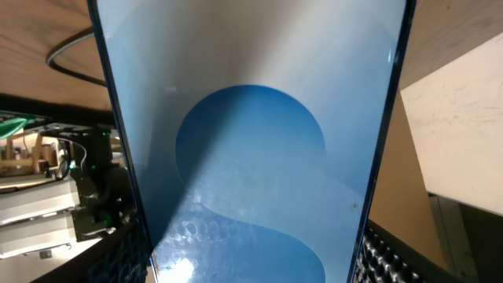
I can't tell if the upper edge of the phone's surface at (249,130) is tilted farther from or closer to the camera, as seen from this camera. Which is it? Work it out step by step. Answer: Normal (right, down, forward): x=-0.03, y=0.36, z=-0.93
Result: Closer to the camera
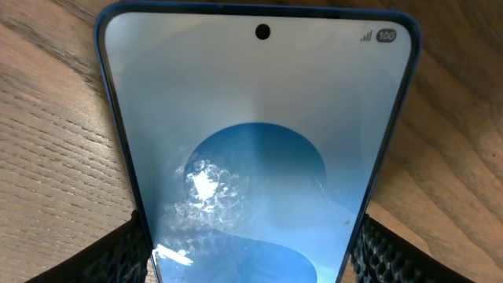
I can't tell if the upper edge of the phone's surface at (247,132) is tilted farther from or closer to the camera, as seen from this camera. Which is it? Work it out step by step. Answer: Normal (right, down, forward): x=0.04, y=0.45, z=-0.89
Result: Closer to the camera
